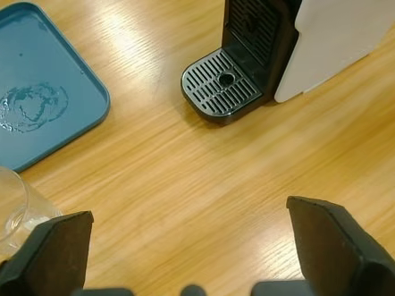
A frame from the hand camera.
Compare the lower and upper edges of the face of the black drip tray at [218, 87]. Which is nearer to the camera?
The lower edge.
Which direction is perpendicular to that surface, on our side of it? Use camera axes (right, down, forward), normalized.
(0.05, -0.51, -0.86)
